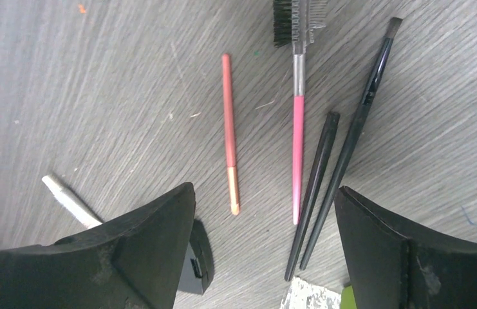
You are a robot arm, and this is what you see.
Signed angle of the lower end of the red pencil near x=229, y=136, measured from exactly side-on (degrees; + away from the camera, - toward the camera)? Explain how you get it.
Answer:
Ends: lower x=234, y=214; upper x=225, y=53
Axis, upper to lower (right, down, forward): x=0.04, y=0.90, z=0.43
Result: 24
